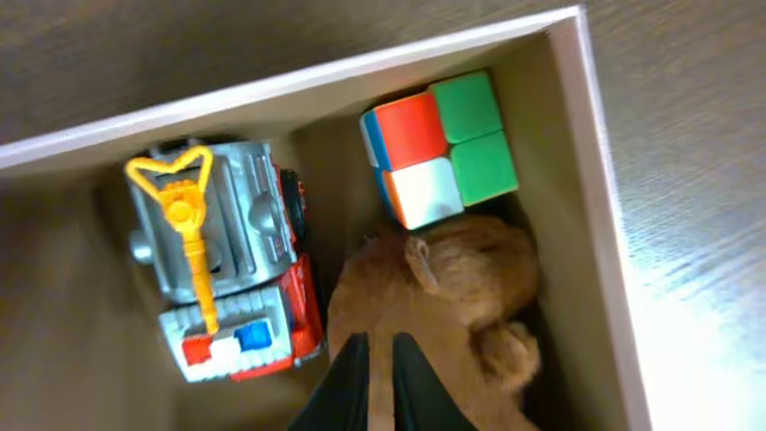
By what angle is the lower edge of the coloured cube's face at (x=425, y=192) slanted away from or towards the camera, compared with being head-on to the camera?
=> Away by 4 deg
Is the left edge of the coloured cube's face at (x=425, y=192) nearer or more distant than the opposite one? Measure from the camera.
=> Nearer
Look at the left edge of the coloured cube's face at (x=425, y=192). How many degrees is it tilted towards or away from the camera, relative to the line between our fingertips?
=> Towards by 8 deg
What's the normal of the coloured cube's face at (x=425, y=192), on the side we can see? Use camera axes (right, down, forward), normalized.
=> (0.13, 0.12, -0.98)
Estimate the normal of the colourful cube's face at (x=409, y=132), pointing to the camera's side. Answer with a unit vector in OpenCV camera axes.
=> (0.13, 0.13, -0.98)
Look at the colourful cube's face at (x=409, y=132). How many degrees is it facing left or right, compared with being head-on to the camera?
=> Right by 12 deg
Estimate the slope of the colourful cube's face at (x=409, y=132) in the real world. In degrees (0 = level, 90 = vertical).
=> 1 deg
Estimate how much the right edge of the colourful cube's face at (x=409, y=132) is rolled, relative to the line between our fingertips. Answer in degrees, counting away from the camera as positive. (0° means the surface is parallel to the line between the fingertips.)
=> 8
